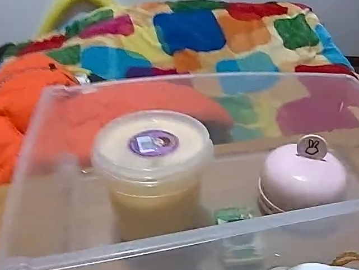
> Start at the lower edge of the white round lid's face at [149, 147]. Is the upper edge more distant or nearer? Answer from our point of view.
More distant
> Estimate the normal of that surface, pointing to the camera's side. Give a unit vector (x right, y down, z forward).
[0.04, -0.83, -0.55]
